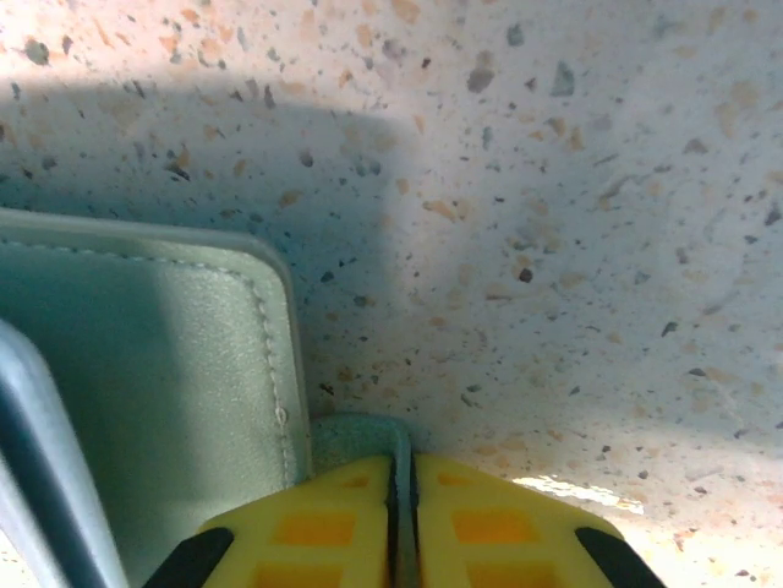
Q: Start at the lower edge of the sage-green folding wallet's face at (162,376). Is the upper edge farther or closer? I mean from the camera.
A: Closer.
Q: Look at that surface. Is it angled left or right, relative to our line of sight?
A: Left.
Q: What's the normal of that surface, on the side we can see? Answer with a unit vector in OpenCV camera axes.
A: [-0.13, 0.41, -0.90]
